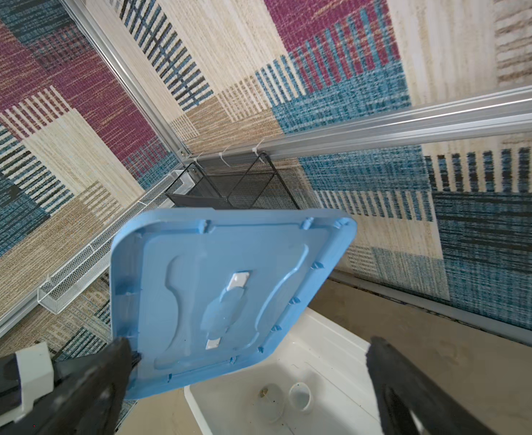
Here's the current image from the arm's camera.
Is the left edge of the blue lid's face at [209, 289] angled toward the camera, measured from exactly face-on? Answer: yep
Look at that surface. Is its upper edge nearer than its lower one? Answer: yep
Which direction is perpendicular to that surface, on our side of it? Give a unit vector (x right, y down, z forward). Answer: [0.40, 0.66, -0.64]
